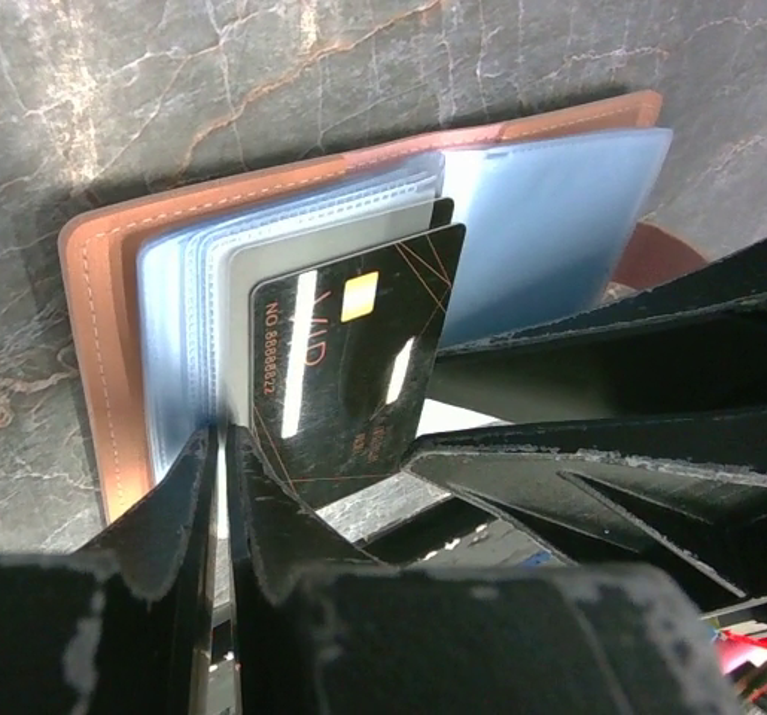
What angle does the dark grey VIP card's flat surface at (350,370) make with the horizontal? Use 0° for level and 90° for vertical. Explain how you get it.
Normal (right, down, forward): [0.59, 0.54, -0.60]
Up: [0.62, 0.54, -0.57]
Result: 2 deg.

